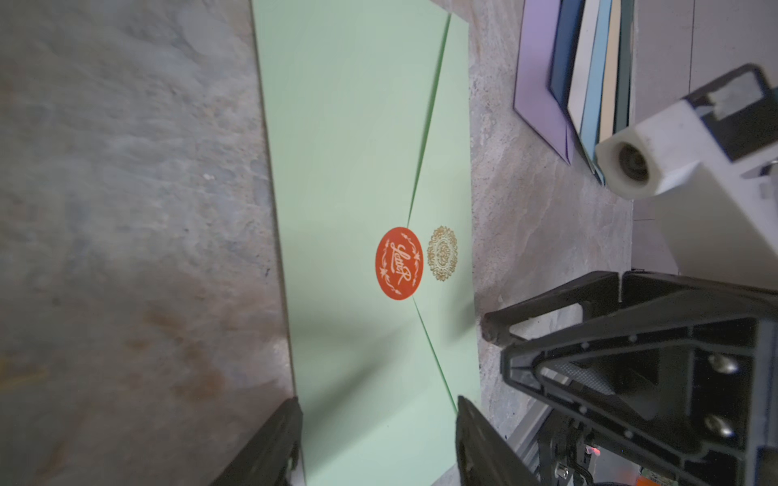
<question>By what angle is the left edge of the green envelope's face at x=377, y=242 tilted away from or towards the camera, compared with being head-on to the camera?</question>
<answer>37 degrees towards</answer>
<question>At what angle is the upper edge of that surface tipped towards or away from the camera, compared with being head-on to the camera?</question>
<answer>3 degrees towards</answer>
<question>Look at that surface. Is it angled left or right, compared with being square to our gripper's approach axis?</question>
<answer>Right</answer>
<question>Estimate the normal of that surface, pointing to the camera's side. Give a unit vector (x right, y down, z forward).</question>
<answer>x=0.64, y=0.04, z=-0.77</answer>
